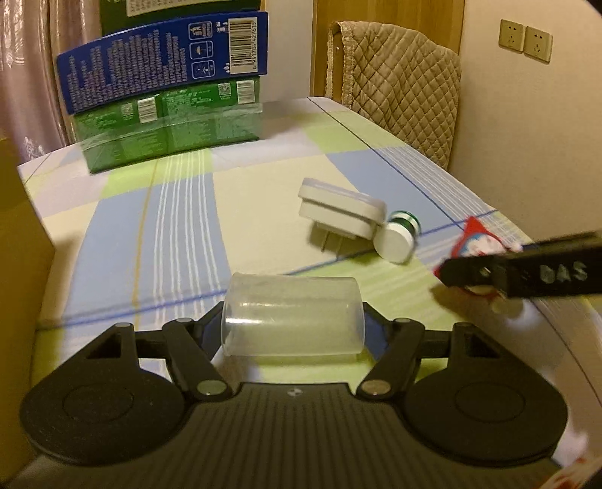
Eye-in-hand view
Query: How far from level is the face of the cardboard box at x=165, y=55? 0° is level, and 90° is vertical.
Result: 90 degrees
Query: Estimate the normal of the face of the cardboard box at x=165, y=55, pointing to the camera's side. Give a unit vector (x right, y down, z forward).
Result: [0.33, 0.66, -0.67]
